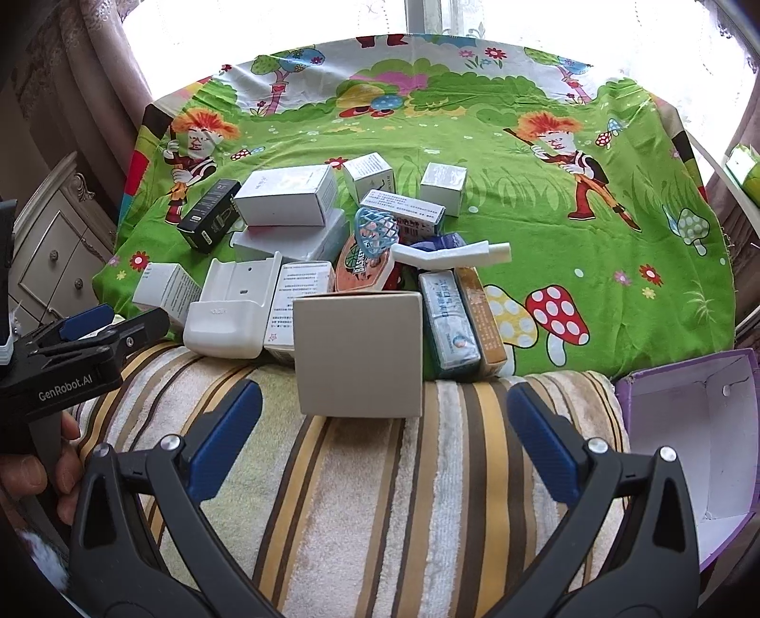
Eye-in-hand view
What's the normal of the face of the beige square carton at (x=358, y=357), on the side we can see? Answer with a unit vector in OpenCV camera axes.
(-0.04, 0.02, -1.00)
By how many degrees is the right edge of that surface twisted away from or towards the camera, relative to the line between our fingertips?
2° towards
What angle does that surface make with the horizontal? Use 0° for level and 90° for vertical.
31°
